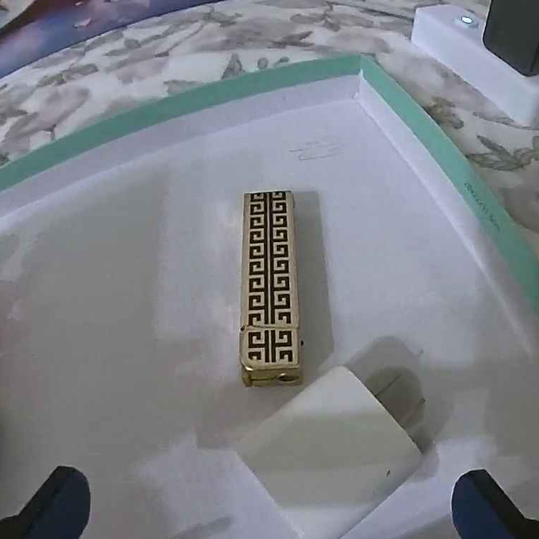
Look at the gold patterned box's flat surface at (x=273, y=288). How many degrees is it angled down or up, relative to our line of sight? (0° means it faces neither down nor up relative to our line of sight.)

Up by 31°

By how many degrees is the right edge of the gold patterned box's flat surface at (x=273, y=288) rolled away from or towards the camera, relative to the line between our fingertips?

Towards by 4°

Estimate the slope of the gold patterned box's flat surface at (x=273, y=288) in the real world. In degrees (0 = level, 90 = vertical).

1°

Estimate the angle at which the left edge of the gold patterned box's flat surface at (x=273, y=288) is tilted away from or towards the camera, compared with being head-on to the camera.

Away by 4°

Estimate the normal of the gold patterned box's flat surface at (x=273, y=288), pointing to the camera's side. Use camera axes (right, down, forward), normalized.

(-0.07, -0.56, -0.83)

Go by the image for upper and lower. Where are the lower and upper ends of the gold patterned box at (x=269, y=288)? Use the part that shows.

(x=268, y=386) and (x=270, y=190)

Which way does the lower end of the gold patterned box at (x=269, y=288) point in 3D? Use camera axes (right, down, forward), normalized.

(-0.01, 0.83, -0.56)

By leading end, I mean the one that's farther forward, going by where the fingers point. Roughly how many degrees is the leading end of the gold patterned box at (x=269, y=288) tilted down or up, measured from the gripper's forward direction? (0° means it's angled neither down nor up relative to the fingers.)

Up by 51°

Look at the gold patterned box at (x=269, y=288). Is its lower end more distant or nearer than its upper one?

Nearer

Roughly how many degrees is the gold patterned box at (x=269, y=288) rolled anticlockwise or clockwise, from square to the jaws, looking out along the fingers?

Clockwise by 1°

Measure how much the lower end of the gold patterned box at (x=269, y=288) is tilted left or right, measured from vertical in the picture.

Left by 1°

